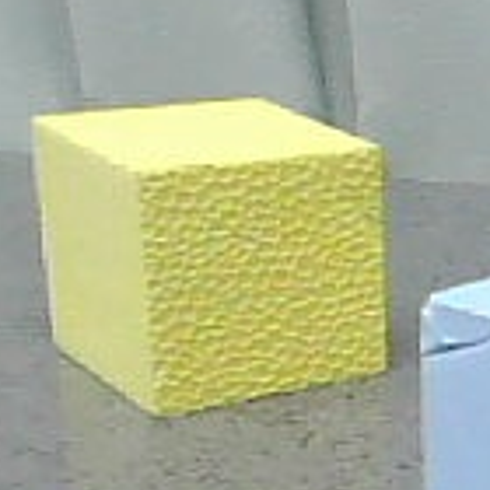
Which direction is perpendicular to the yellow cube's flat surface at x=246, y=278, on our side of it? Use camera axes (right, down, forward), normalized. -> [0.43, 0.24, -0.87]
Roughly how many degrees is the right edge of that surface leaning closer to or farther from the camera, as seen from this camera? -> farther from the camera by 27 degrees
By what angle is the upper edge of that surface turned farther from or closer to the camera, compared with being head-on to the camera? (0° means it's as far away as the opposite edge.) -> closer to the camera by 16 degrees
